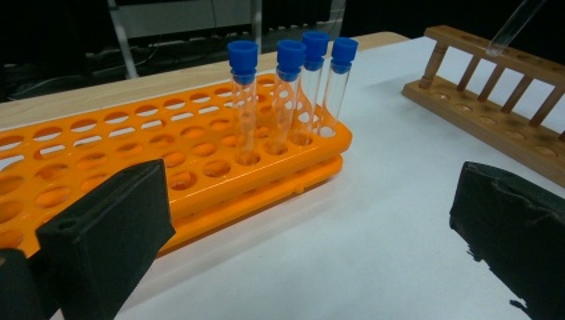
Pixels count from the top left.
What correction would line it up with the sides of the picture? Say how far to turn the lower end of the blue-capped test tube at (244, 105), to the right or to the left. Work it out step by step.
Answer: Ends: lower (246, 164); upper (242, 40)
Result: turn it left by 2°
